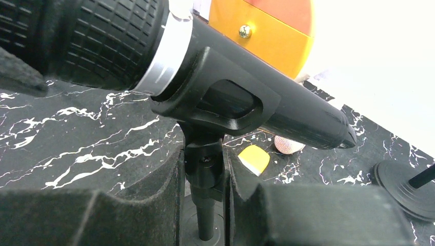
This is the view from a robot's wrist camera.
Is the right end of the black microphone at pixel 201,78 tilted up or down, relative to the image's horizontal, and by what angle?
Down by 21 deg
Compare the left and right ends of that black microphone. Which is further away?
Right
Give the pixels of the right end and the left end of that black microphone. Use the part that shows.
358,137 and 0,3
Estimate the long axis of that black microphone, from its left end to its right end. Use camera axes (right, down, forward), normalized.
(0.78, 0.18, 0.60)
